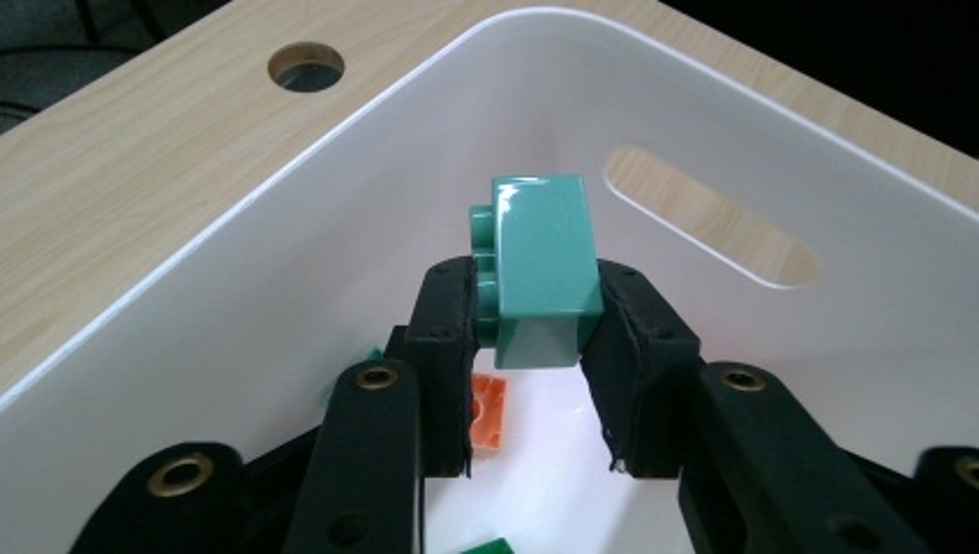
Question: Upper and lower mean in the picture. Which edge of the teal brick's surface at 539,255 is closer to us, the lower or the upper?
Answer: lower

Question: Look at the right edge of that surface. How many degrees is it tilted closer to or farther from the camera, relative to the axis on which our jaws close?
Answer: farther by 2°

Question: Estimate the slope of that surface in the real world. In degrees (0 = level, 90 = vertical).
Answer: 8°

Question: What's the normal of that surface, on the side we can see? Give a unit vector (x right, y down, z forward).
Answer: x=0.03, y=-0.40, z=-0.92

